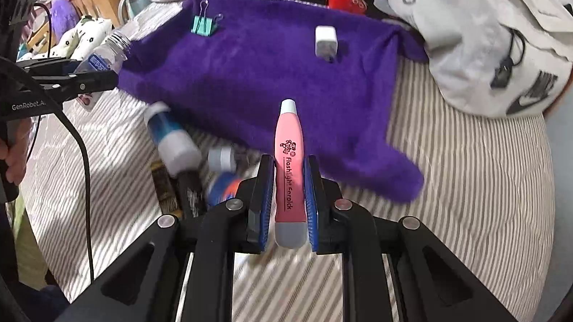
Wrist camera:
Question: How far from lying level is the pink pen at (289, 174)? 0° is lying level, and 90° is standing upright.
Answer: 4 degrees.

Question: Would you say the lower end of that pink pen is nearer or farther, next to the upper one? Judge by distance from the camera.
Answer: Nearer.

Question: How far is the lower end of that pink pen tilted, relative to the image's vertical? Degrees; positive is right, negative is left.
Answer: 1

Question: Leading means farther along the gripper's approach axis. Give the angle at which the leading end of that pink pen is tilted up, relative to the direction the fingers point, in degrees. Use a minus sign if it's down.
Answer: 42

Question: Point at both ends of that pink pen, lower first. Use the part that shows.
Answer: (291, 248) and (288, 99)

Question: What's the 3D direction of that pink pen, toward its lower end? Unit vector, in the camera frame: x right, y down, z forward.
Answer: [0.02, 0.95, -0.32]

